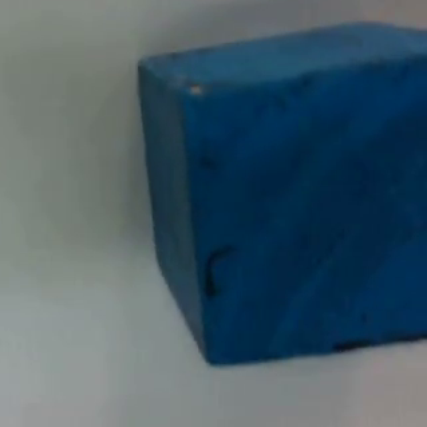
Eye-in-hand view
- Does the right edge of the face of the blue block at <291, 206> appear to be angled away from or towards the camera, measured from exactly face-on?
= Away from the camera.
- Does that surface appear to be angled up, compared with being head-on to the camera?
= No.
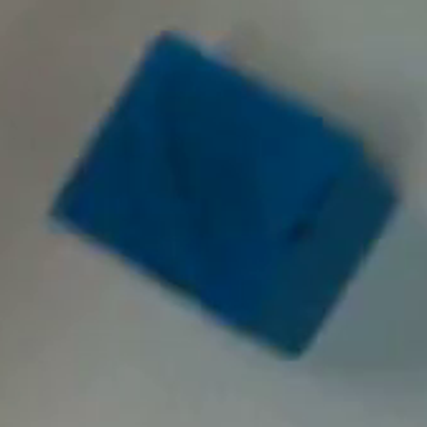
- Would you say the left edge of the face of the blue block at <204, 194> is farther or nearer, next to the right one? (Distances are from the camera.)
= Farther.
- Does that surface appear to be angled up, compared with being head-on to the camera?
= Yes.
